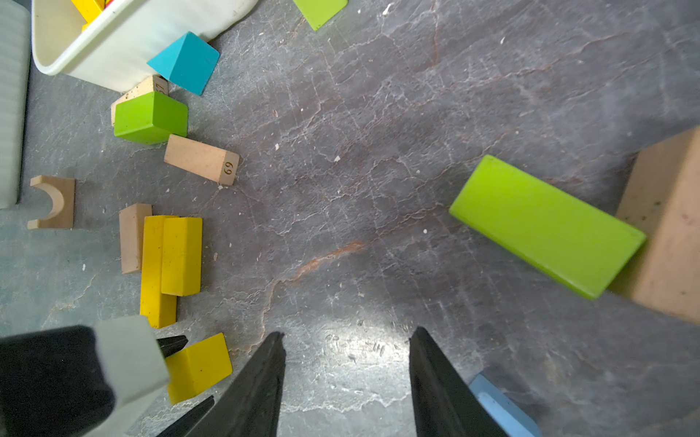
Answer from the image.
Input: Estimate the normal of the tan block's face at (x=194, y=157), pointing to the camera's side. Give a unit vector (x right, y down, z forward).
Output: x=-0.38, y=-0.03, z=-0.92
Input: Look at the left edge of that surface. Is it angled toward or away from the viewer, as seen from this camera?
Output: away
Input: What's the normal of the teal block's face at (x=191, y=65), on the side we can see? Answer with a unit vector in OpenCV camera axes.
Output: x=0.74, y=0.58, z=-0.34
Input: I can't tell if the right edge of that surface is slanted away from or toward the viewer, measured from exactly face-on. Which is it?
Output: away
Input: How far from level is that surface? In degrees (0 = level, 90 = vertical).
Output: 89°
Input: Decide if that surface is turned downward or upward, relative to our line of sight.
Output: down
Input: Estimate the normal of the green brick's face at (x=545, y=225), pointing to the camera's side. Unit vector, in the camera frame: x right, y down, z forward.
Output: x=-0.37, y=-0.06, z=-0.93
